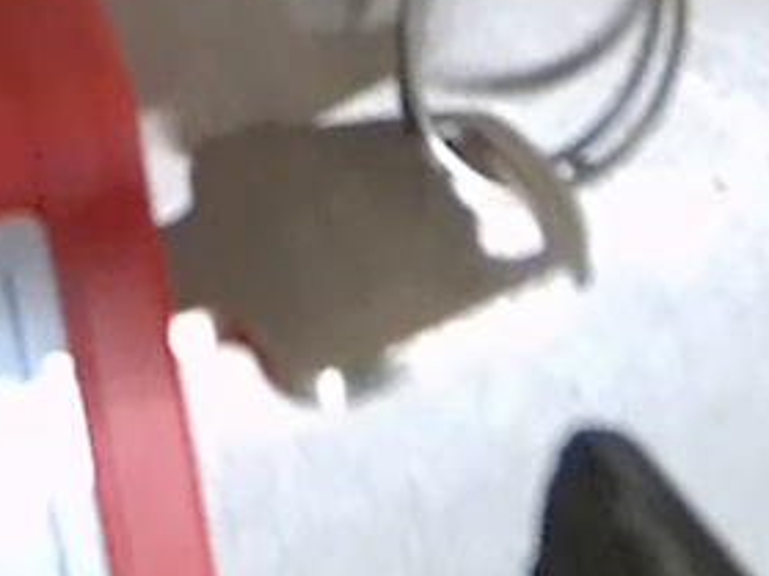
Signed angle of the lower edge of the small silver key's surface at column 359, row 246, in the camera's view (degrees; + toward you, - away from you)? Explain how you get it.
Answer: Normal (right, down, forward): (0.36, 0.50, -0.78)
Result: -32
